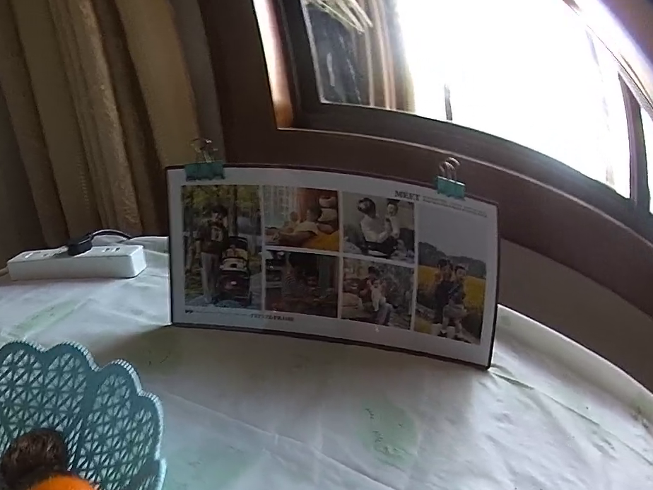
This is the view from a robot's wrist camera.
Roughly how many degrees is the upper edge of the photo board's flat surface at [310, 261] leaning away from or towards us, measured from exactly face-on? 0 degrees
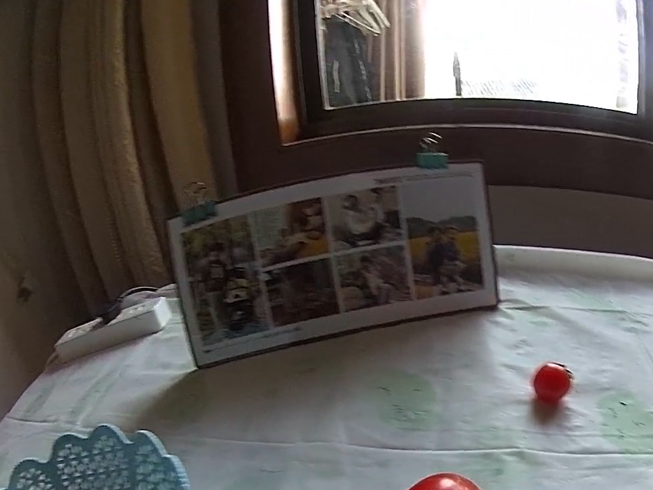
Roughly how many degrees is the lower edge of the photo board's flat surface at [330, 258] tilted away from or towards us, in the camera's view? 0 degrees
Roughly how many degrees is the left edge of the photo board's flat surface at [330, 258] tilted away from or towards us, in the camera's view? 0 degrees
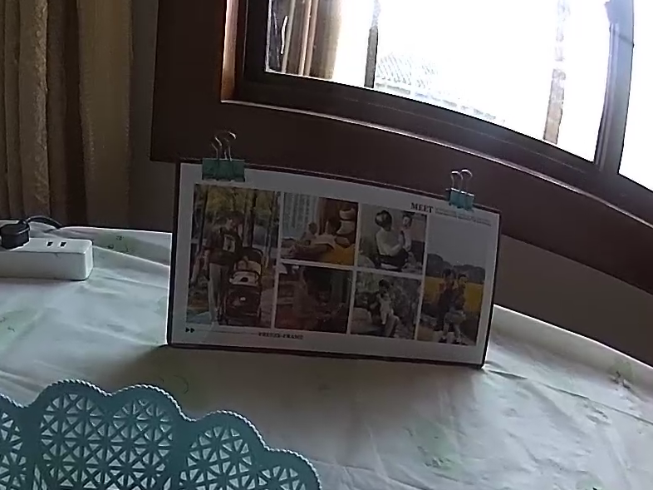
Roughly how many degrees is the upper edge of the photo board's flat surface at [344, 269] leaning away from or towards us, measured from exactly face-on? towards by 4 degrees
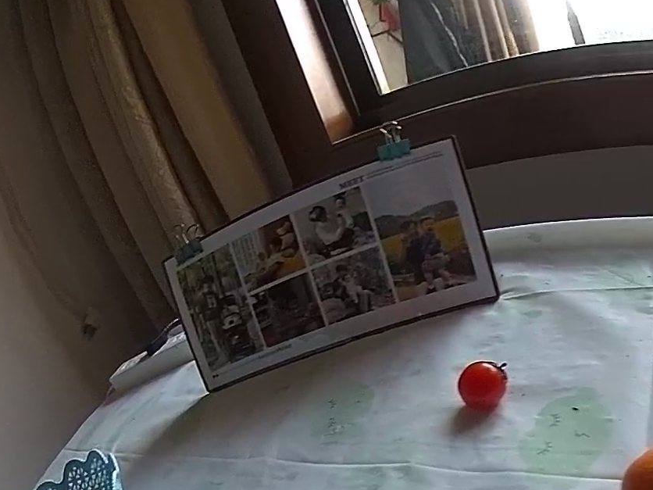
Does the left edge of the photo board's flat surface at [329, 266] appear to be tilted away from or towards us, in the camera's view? away
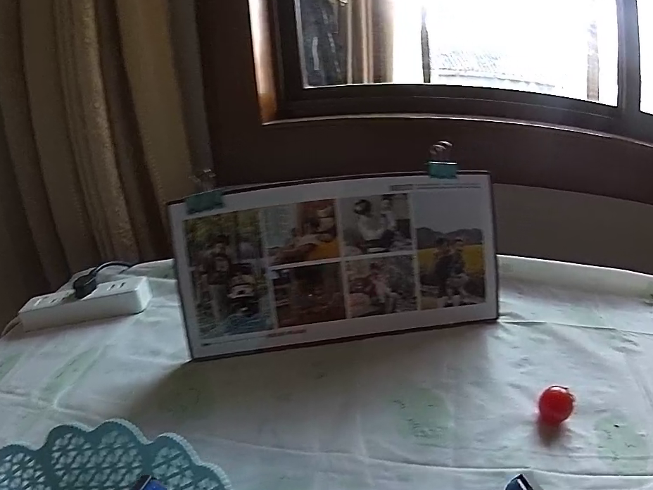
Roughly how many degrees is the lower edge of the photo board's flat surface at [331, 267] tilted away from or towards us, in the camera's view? away by 4 degrees
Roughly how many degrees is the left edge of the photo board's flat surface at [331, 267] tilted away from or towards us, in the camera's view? towards by 6 degrees
